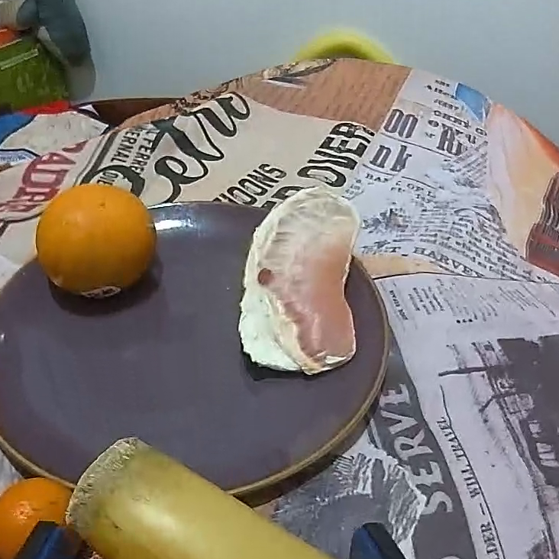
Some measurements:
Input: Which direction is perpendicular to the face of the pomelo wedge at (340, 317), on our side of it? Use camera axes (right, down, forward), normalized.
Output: [0.08, -0.62, -0.78]
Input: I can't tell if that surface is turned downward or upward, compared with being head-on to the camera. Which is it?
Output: Up
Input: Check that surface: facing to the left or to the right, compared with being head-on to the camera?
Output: Right
